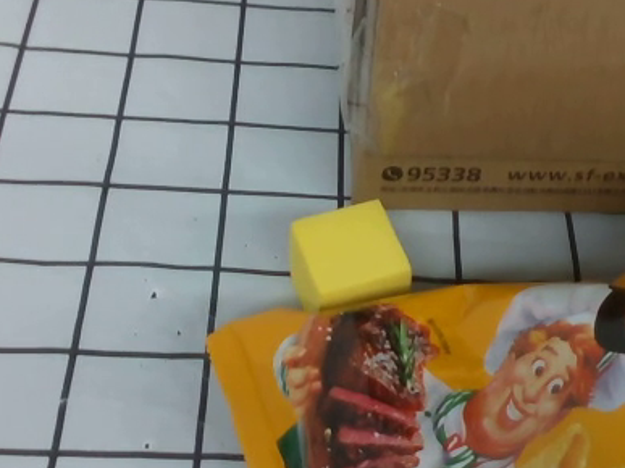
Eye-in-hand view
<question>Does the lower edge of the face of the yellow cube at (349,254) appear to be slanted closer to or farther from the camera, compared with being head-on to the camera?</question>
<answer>Closer.</answer>
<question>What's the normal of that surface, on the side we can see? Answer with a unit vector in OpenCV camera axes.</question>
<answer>(0.02, -0.62, -0.79)</answer>
